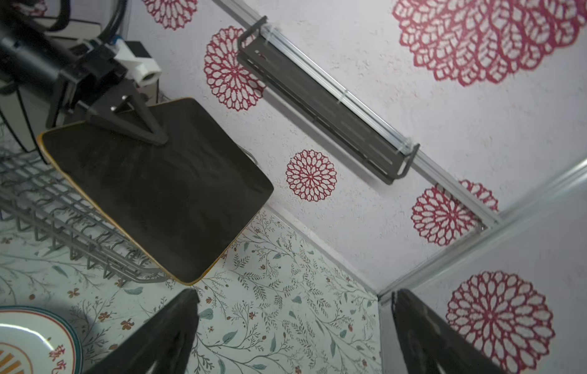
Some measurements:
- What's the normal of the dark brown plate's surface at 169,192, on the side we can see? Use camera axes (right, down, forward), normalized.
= (0.63, -0.50, -0.60)
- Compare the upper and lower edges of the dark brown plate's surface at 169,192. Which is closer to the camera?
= The lower edge
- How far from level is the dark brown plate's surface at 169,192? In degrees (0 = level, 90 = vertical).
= 13°
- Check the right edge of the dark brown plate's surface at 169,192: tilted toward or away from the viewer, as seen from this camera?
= Away from the viewer
